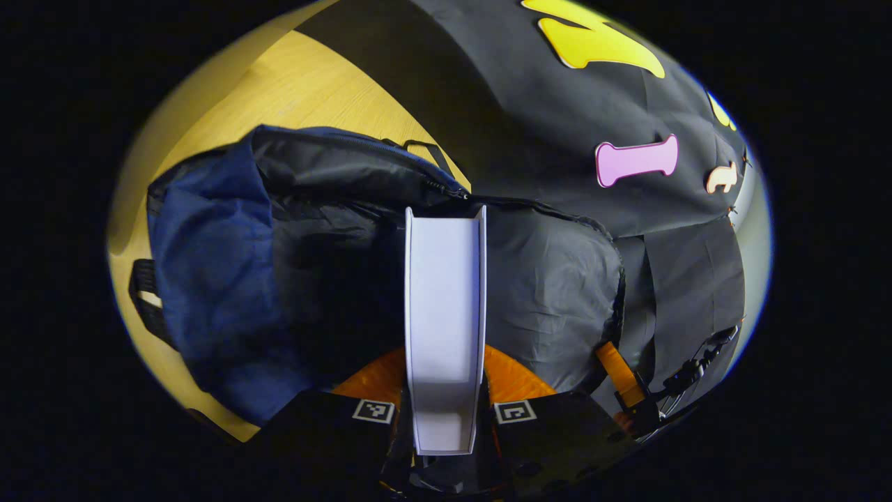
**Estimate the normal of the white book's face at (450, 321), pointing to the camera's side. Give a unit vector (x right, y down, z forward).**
[0.03, -0.15, -0.99]

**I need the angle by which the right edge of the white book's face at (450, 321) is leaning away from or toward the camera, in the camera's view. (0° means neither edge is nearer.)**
3 deg away.

